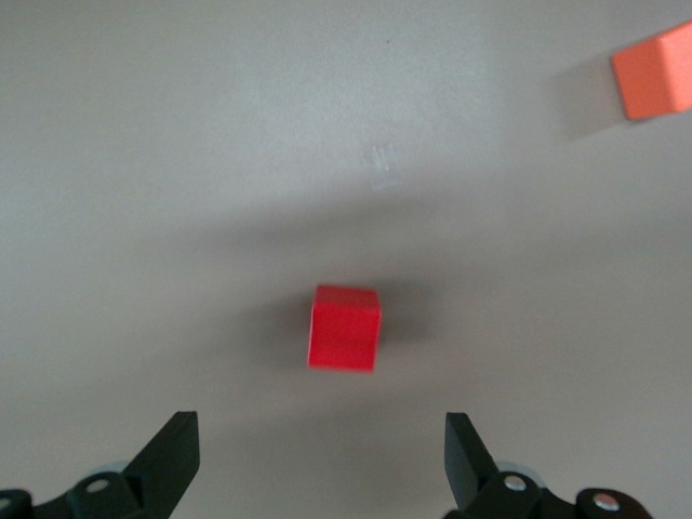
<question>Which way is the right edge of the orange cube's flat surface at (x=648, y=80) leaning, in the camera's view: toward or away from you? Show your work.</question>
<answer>Normal (right, down, forward): [-0.90, 0.43, 0.04]
Result: Toward.</answer>
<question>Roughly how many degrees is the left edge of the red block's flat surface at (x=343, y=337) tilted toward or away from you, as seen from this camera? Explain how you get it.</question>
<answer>Normal (right, down, forward): [0.03, 0.22, -0.97]
Result: Toward by 2°.</answer>
